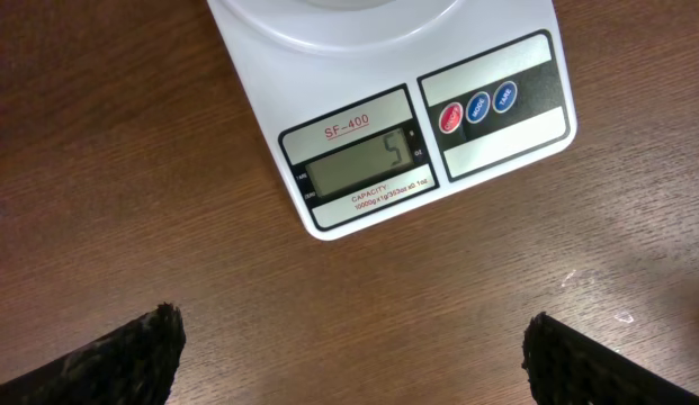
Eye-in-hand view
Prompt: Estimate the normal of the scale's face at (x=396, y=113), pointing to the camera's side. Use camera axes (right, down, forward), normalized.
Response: (0.04, 0.24, -0.97)

